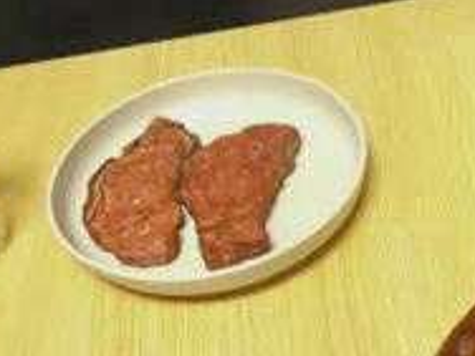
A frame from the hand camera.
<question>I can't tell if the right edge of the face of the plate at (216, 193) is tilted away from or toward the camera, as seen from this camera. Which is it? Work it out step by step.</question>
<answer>Normal (right, down, forward): (-0.19, -0.72, -0.67)
Result: Toward.</answer>
